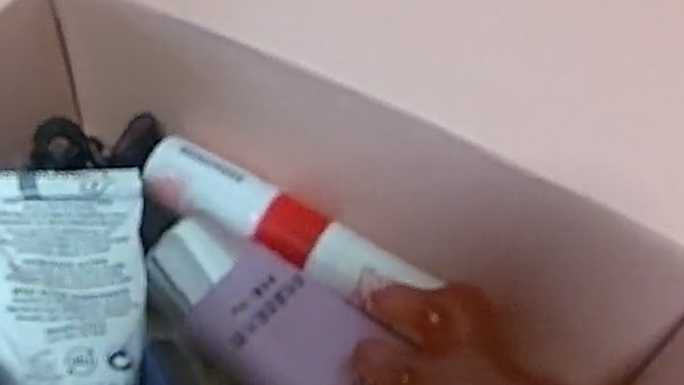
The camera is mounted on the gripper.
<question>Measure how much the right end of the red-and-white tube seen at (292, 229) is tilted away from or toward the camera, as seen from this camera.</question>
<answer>7 deg toward</answer>
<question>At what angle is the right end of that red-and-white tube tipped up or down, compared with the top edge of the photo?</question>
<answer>27 deg down</answer>
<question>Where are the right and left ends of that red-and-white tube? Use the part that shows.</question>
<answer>(432, 303) and (149, 157)</answer>
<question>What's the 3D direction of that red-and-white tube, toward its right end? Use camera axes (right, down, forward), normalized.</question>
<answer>[0.89, 0.44, -0.08]</answer>
